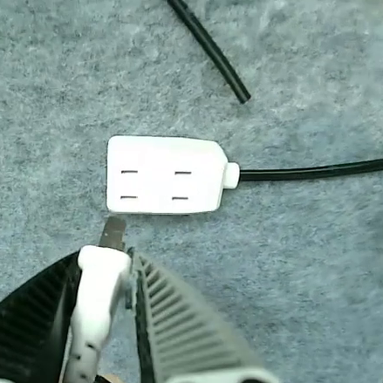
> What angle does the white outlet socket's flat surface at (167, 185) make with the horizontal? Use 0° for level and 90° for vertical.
5 degrees
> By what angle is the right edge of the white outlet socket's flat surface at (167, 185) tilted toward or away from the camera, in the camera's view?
7 degrees away
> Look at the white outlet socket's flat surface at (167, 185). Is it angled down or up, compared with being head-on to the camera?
down
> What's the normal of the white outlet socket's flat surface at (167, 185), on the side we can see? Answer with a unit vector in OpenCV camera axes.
(0.17, 0.39, -0.90)
